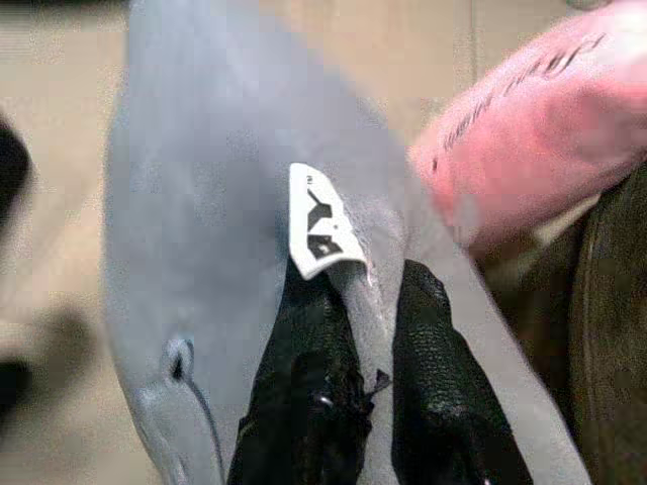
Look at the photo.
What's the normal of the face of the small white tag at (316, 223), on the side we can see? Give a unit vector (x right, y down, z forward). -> (0.05, -0.68, -0.73)
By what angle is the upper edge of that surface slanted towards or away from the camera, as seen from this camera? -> Away by 45 degrees.
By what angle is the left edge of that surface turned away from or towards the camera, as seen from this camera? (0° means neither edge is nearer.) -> Towards by 3 degrees.
